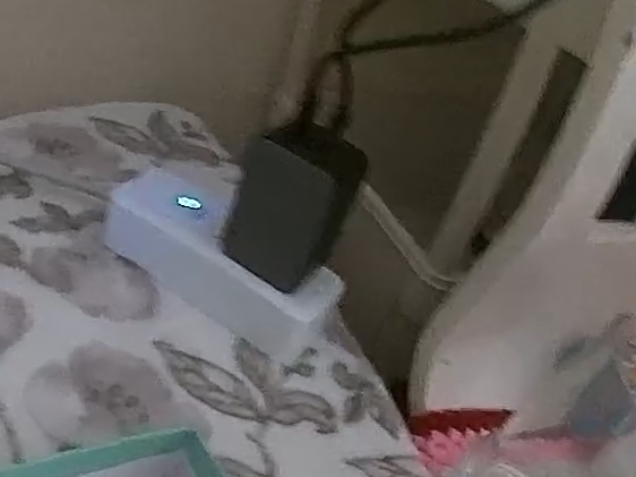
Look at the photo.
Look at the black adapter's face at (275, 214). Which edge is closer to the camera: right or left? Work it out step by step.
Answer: Normal (right, down, forward): [-0.39, 0.39, -0.83]
Result: right
